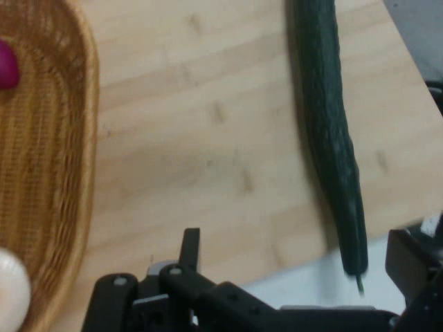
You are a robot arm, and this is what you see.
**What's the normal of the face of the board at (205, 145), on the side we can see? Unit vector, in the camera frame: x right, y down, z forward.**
x=0.00, y=-0.27, z=-0.96

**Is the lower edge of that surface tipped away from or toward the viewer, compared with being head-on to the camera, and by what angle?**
toward by 18°

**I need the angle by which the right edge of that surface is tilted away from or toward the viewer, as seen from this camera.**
toward by 2°

